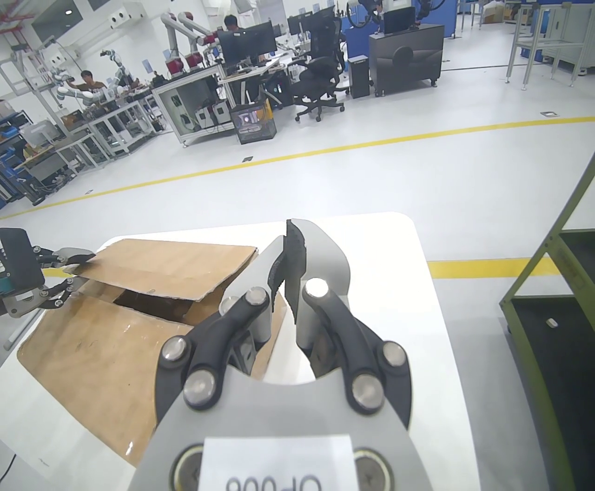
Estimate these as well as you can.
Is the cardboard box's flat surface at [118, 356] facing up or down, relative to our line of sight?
up
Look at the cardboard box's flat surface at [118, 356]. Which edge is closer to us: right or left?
right
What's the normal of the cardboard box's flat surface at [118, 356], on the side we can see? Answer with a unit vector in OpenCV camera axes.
(-0.25, -0.65, -0.71)
